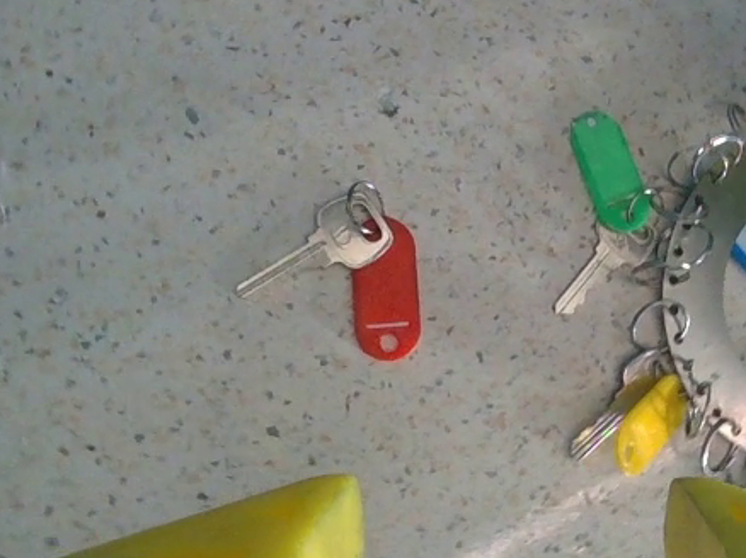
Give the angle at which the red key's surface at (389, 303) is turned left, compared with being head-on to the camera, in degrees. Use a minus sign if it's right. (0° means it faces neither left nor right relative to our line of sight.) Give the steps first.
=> Normal (right, down, forward): [0.11, -0.06, -0.99]
Result: -7
